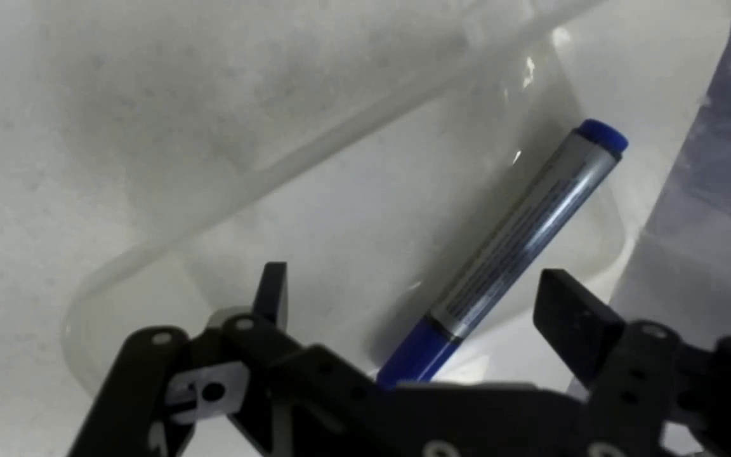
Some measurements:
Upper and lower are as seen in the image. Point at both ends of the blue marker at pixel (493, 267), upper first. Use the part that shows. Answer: (613, 128) and (387, 392)
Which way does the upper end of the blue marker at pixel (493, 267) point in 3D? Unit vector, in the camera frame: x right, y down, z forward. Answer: [0.54, -0.78, -0.31]
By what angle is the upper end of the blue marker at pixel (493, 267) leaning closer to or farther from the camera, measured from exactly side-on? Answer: closer by 14 degrees
